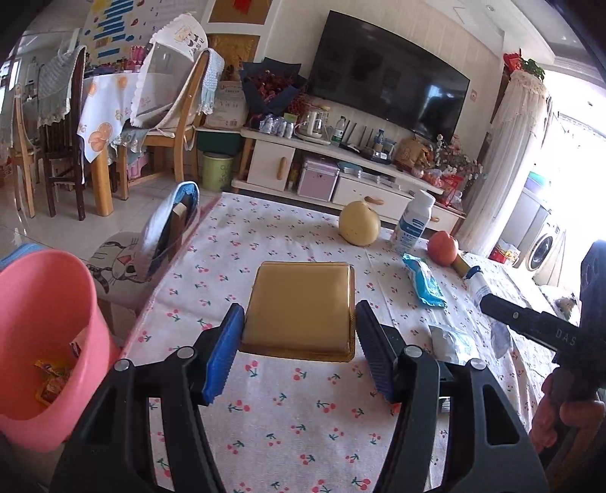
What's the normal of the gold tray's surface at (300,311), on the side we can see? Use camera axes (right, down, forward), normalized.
x=-0.13, y=-0.74, z=-0.66
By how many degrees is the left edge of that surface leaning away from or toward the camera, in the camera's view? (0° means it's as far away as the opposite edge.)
away by 9 degrees
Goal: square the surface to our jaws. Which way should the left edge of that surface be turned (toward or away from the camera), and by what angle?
turn it toward the camera by 9 degrees
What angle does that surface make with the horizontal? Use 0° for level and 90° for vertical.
24 degrees
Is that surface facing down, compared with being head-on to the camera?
no
